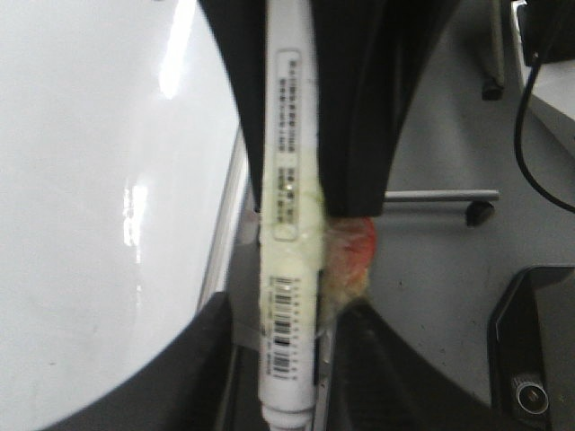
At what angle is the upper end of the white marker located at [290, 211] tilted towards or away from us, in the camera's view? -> Towards by 6°
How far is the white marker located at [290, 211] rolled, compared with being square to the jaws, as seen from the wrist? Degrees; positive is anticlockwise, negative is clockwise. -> 2
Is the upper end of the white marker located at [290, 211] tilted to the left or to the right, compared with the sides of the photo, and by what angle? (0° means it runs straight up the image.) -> 0°
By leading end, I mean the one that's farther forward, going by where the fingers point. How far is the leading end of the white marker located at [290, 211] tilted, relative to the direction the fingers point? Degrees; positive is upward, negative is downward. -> 73
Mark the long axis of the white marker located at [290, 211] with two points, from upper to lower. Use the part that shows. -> [292, 0] and [289, 430]
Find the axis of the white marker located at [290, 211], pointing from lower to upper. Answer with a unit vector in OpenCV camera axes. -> x=0.01, y=-1.00, z=-0.09
